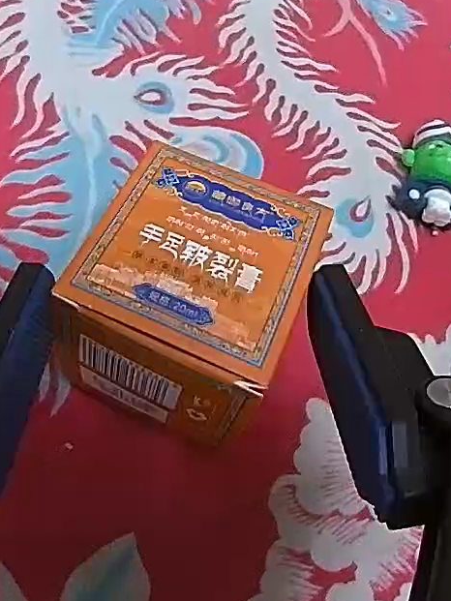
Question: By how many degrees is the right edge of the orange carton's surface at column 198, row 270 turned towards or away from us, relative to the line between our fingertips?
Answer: away from us by 6 degrees

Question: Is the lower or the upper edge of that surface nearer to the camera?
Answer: the lower edge

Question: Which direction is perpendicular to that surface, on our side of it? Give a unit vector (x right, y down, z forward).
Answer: (0.17, -0.44, -0.88)

